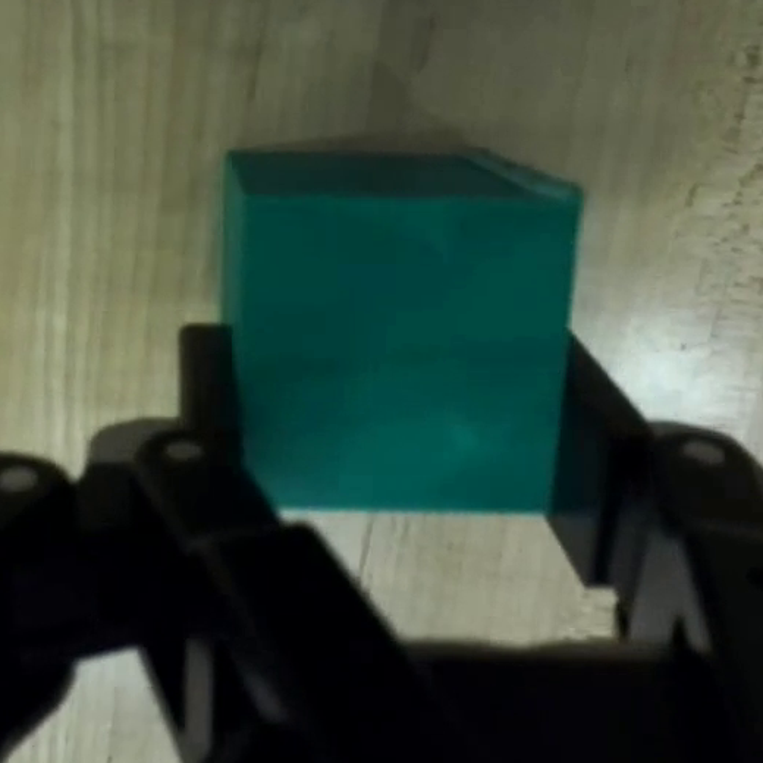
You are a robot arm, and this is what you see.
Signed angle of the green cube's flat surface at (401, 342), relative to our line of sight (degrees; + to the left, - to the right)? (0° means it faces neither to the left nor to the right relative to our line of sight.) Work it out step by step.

Normal (right, down, forward): (0.14, 0.31, -0.94)
Result: -10

